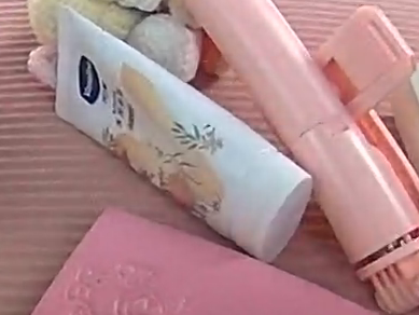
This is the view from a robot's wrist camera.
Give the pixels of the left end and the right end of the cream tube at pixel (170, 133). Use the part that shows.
(37, 42) and (295, 234)
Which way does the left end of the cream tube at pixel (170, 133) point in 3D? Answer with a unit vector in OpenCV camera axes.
[-0.70, -0.53, 0.47]
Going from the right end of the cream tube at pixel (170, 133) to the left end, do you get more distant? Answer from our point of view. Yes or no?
Yes.
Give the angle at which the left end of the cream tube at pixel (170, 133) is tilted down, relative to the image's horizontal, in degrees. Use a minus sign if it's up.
-37
